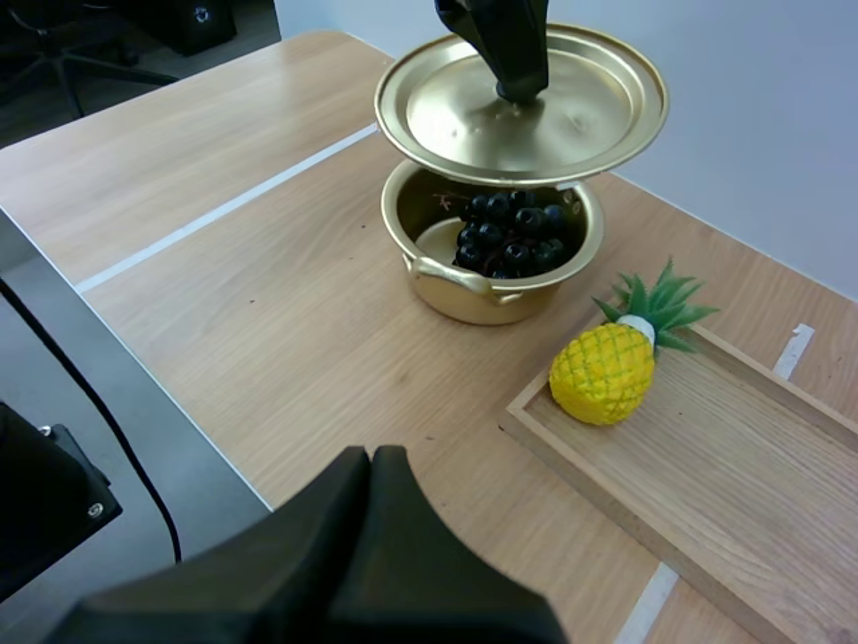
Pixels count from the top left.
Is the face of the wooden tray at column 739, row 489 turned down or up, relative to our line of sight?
up
